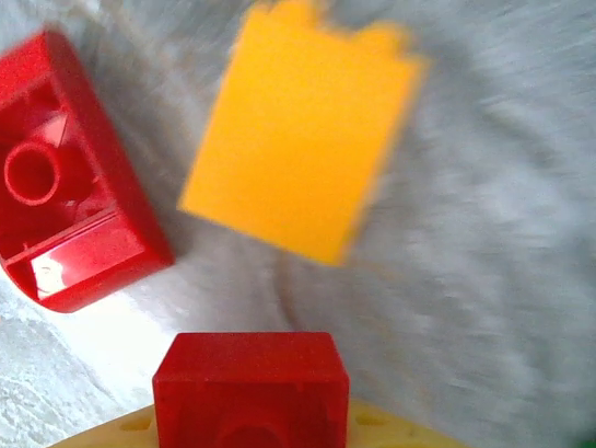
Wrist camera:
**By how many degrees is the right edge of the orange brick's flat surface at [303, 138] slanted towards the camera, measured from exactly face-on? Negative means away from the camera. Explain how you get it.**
Normal (right, down, forward): (-0.01, 0.07, -1.00)
Result: 0

